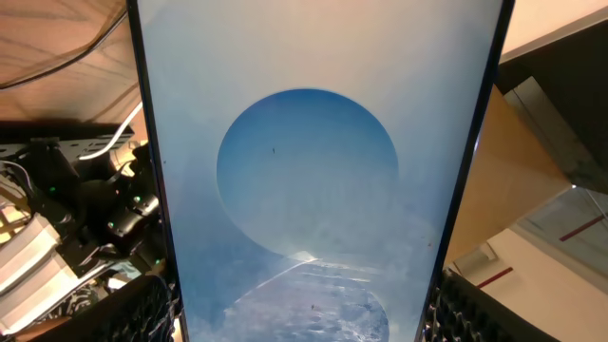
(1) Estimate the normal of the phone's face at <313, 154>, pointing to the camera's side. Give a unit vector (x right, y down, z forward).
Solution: (-0.01, 0.37, -0.93)
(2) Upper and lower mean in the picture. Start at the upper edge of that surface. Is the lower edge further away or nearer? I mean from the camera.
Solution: further away
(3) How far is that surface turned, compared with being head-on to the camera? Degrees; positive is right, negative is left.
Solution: 1
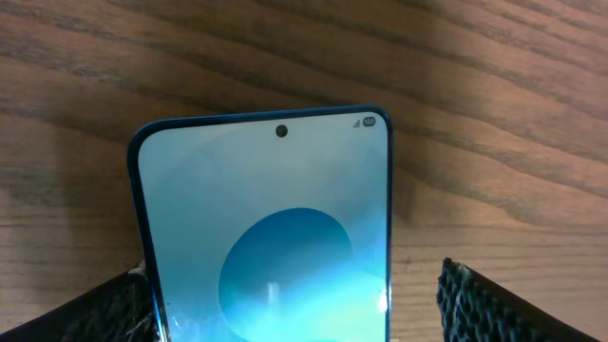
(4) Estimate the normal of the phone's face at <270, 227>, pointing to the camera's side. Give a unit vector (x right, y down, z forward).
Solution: (0.24, 0.18, -0.96)
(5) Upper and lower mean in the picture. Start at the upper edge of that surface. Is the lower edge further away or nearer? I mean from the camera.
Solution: further away
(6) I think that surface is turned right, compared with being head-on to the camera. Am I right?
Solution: yep
